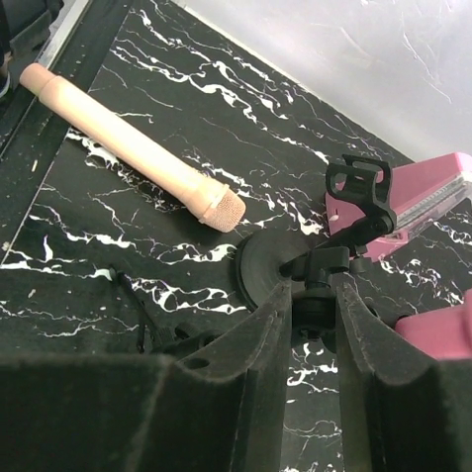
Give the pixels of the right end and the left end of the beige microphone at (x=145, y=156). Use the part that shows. (x=239, y=221) and (x=23, y=71)
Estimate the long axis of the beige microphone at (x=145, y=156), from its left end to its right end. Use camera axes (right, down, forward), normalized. [0.82, 0.57, 0.10]
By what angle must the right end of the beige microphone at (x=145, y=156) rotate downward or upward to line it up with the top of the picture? turn it 35° up
